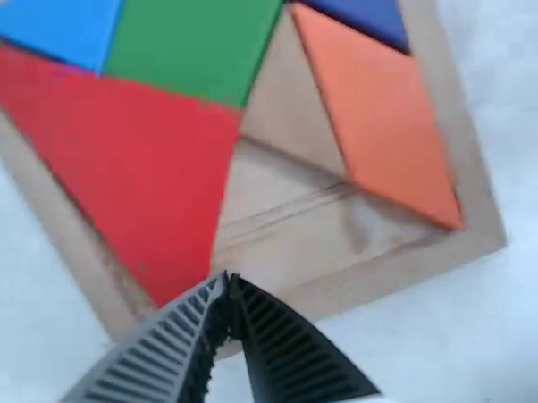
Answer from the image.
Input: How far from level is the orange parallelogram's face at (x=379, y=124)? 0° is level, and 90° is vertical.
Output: 1 degree
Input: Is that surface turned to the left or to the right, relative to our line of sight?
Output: right
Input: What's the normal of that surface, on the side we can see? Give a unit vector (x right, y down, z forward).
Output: (0.08, 0.19, -0.98)
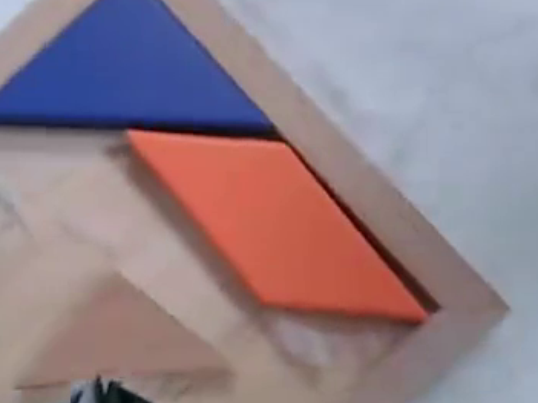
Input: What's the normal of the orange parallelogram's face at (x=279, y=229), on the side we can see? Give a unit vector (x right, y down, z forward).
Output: (0.07, -0.15, -0.99)
